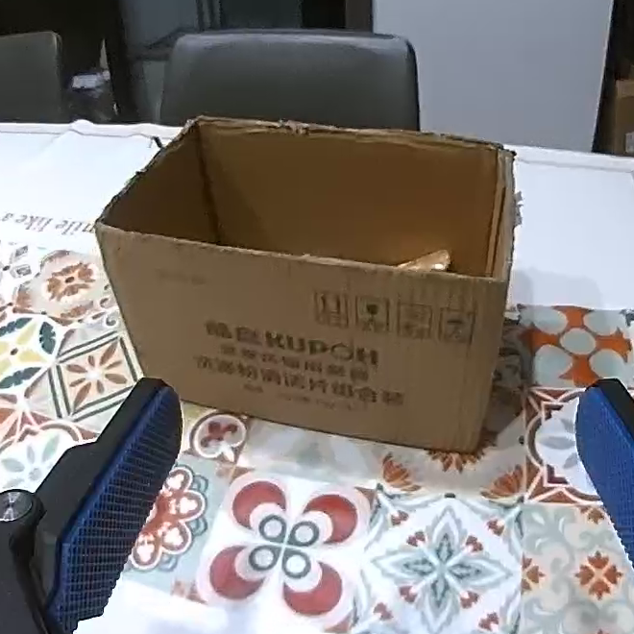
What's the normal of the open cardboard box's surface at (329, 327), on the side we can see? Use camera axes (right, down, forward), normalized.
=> (-0.28, 0.69, -0.67)
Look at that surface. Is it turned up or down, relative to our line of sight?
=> Down.
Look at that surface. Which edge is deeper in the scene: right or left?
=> The left edge.
